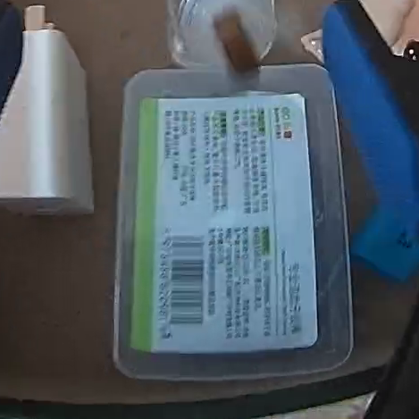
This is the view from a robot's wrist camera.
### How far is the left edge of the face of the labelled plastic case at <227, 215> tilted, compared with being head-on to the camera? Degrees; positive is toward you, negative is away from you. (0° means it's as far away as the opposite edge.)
2

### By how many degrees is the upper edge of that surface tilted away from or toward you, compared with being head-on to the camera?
away by 6 degrees

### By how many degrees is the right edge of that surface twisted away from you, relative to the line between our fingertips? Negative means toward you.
-4

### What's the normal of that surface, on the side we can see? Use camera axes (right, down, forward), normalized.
(0.01, -0.12, -0.99)

